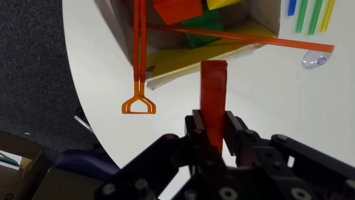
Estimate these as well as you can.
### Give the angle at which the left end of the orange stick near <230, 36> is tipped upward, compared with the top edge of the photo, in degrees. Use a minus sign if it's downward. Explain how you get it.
Ends: left <145, 25>; right <333, 49>
Result: 7

